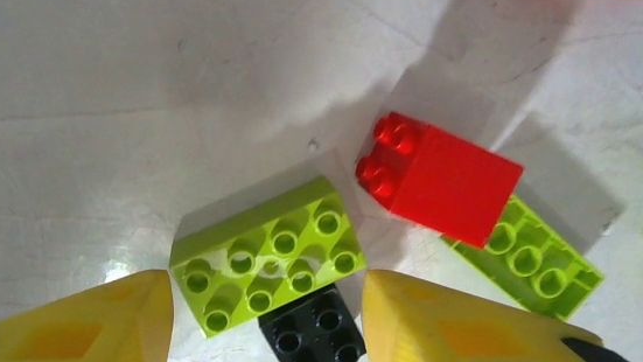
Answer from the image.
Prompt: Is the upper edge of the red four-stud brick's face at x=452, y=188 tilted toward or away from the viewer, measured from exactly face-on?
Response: toward

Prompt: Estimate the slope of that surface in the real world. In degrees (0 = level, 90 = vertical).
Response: 3 deg

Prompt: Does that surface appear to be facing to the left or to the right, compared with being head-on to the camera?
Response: right

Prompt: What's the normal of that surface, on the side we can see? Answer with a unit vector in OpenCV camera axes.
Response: [0.20, 0.29, -0.94]

